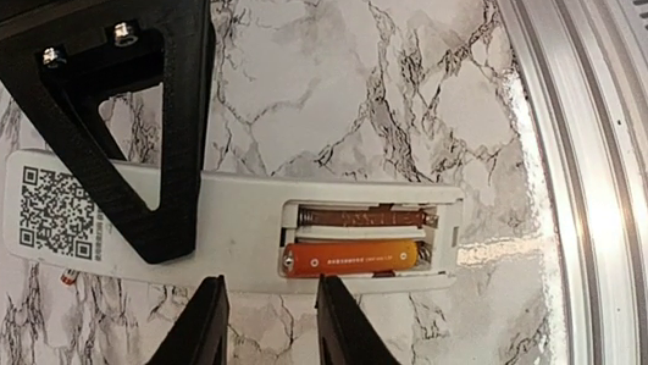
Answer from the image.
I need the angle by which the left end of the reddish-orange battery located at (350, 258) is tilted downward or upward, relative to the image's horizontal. down by 4°
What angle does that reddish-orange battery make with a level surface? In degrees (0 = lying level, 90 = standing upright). 34°
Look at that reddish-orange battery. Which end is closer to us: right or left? left
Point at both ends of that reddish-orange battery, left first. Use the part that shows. (282, 261) and (418, 252)
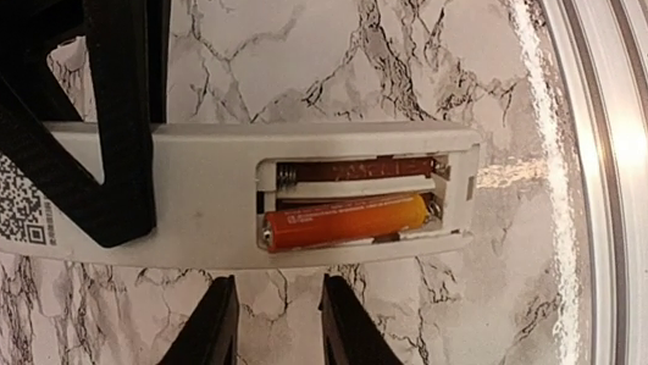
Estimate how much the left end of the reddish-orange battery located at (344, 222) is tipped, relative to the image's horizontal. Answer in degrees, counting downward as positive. 9
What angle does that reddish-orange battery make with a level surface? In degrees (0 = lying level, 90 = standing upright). 34°
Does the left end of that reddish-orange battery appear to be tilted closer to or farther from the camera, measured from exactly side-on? closer
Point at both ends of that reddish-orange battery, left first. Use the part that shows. (262, 234) and (426, 207)
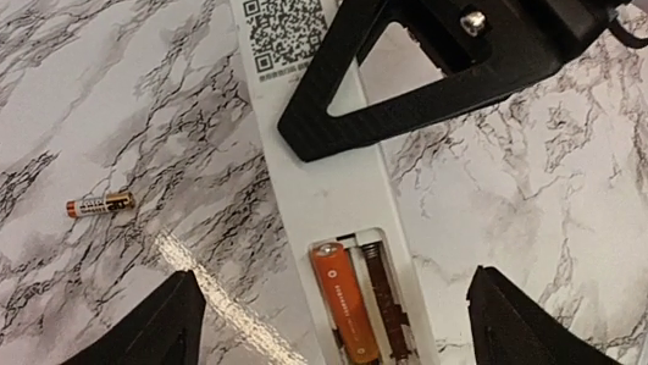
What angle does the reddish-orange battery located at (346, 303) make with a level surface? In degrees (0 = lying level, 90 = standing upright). 33°
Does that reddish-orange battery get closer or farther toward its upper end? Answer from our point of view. closer
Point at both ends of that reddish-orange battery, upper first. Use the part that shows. (326, 243) and (367, 363)
